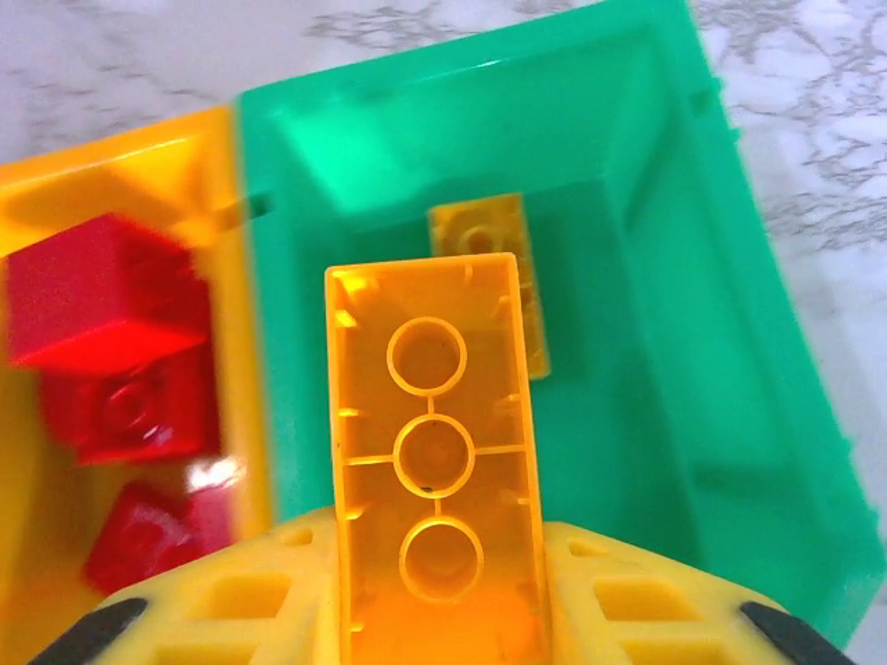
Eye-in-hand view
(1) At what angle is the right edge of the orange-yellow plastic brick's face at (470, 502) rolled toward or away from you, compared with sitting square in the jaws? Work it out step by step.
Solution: Normal (right, down, forward): (-0.09, -0.27, -0.96)
Line between the fingertips: (1.00, 0.00, -0.01)
Result: 5° toward.
